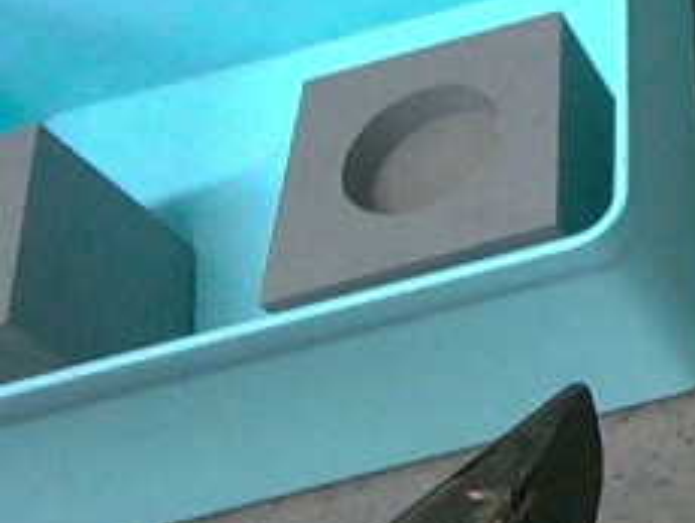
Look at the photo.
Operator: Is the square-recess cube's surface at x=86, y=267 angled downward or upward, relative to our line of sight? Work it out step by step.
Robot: Normal (right, down, forward): [0.84, -0.41, -0.35]
Result: Up.
